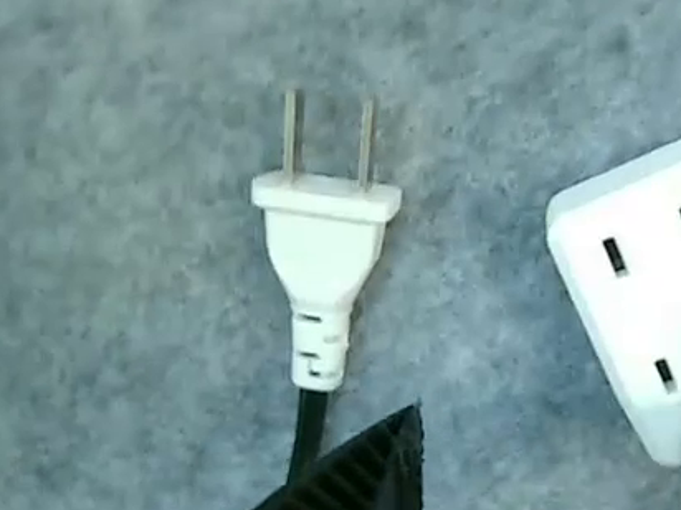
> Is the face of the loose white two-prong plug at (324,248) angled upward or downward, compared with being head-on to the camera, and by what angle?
19 degrees down.
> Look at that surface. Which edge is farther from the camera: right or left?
Left.
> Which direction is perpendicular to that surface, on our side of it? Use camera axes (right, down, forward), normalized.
(-0.22, 0.32, -0.92)
